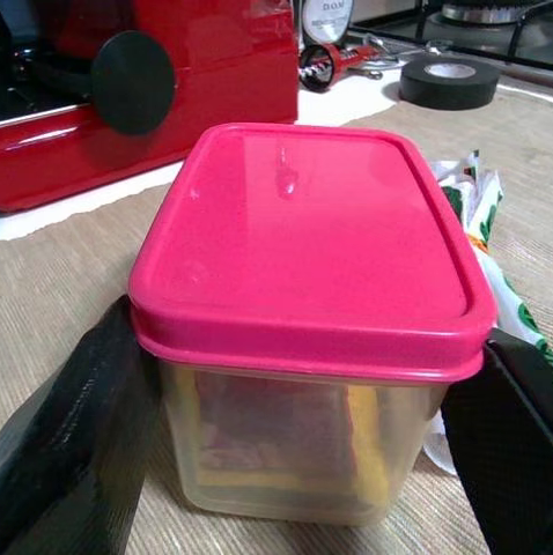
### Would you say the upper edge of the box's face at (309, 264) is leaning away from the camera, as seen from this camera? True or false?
true

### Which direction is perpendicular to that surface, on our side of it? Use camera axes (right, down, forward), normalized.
[0.04, -0.83, -0.56]

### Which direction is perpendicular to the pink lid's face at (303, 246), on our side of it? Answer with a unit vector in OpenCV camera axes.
[0.04, -0.82, -0.56]

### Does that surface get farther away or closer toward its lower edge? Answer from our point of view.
closer

